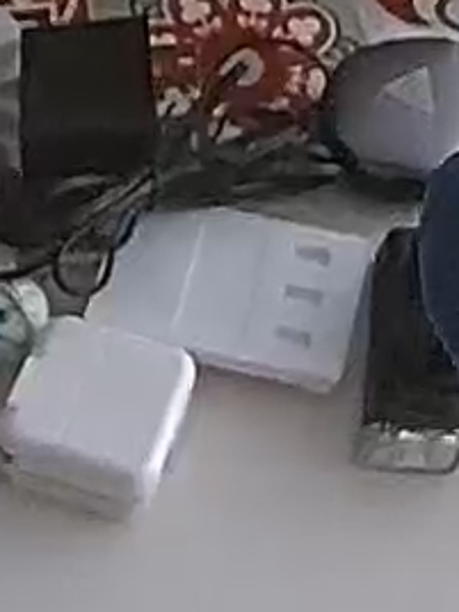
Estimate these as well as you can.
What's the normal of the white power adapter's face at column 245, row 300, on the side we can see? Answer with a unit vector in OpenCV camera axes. [0.12, -0.45, -0.88]
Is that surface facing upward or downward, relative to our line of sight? up
